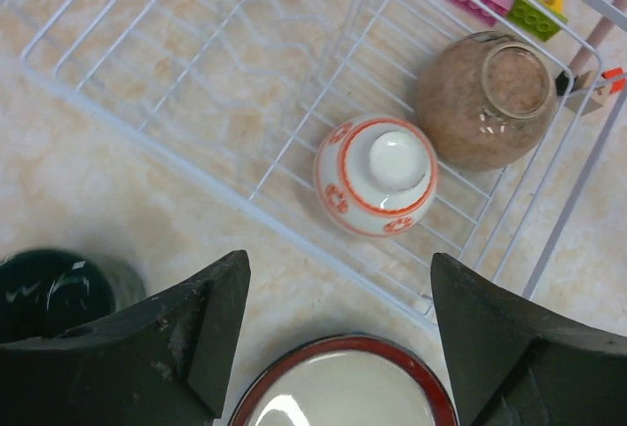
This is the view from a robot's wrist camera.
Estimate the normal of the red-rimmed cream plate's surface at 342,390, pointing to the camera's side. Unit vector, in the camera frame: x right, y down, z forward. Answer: [0.18, -0.08, -0.98]
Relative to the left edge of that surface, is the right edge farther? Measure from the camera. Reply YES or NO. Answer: YES
